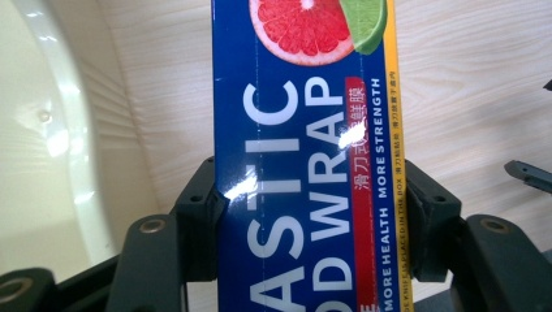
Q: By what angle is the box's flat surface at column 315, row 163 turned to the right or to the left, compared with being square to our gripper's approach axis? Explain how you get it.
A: Normal (right, down, forward): (0.00, -0.10, -1.00)
Fingers: (0.00, -0.30, 0.95)
Result: 0°
